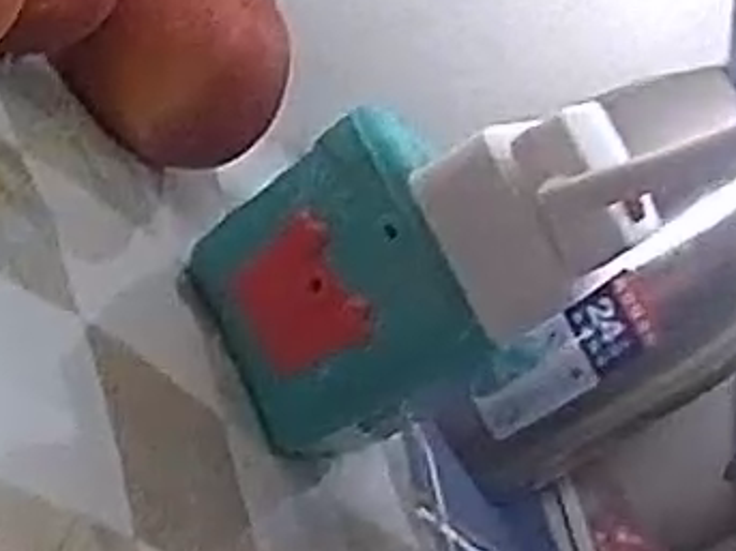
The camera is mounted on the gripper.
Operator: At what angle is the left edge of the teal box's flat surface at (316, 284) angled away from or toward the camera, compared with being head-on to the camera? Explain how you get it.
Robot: Normal (right, down, forward): (-0.39, -0.05, -0.92)
Result: away by 25 deg
